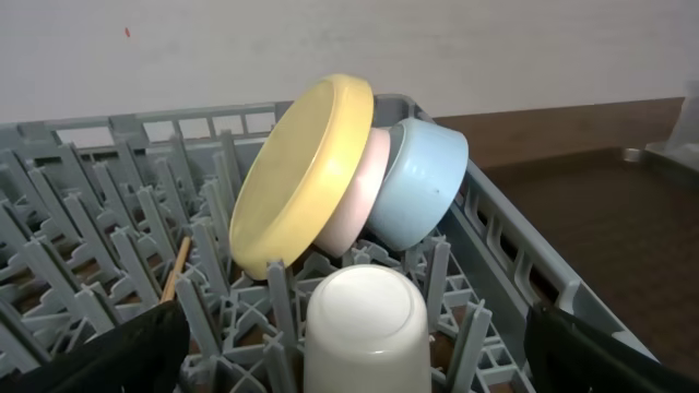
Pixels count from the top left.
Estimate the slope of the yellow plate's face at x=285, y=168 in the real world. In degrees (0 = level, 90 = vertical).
52°.

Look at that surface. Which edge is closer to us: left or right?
Right.

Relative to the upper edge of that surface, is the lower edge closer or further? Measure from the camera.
Closer.

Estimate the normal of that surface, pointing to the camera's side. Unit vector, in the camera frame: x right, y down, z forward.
(-0.77, -0.44, -0.47)

